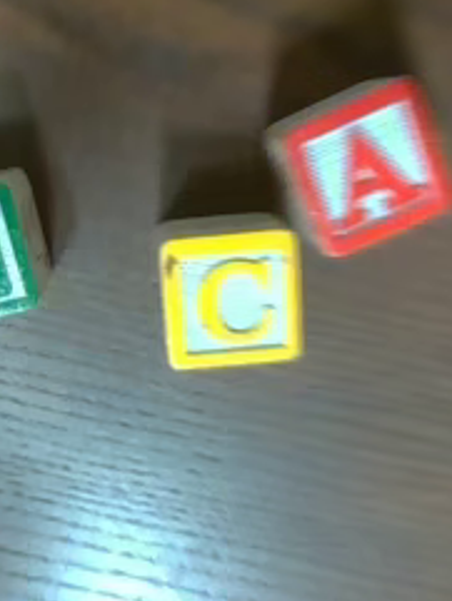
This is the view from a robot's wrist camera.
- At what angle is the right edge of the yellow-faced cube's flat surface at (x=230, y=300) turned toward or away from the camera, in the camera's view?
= 8° away from the camera.
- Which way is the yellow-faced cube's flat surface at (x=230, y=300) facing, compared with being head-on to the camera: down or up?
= Down.
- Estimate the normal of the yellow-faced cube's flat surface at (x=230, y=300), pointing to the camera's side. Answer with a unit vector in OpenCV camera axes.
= x=0.12, y=0.24, z=-0.96
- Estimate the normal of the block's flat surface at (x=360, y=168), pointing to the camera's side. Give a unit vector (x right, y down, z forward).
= x=0.09, y=0.22, z=-0.97
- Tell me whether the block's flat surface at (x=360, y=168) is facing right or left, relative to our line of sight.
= Right.
